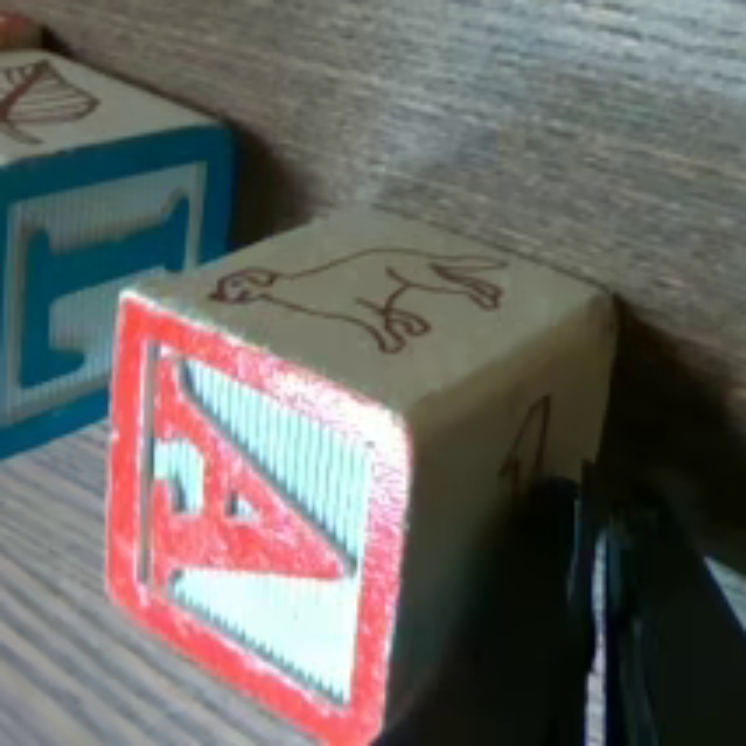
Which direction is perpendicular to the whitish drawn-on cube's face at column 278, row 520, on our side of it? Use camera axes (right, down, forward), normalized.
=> [-0.63, 0.30, -0.71]
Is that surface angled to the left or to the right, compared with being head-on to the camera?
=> Left.
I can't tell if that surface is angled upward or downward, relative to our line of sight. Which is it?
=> Down.
